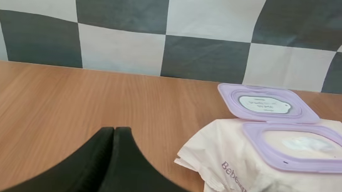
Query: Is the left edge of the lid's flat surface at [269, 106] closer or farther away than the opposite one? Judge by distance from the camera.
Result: closer
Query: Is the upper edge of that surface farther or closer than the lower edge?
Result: farther
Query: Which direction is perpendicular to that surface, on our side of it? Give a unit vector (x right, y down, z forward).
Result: (0.19, -0.82, -0.54)
